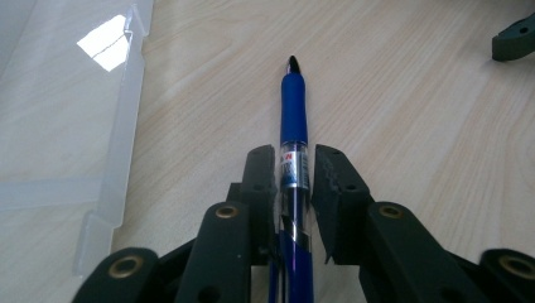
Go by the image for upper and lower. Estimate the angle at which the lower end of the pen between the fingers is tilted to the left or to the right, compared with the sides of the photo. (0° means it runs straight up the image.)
1 degree right
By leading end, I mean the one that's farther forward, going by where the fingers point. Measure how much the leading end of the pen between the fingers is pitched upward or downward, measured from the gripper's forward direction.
42 degrees up
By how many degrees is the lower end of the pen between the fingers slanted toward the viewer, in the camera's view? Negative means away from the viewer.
31
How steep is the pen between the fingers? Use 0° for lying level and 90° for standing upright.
1 degree
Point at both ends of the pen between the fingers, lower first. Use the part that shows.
(297, 302) and (291, 56)
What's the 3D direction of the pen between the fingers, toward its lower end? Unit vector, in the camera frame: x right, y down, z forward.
[-0.03, 0.86, -0.51]
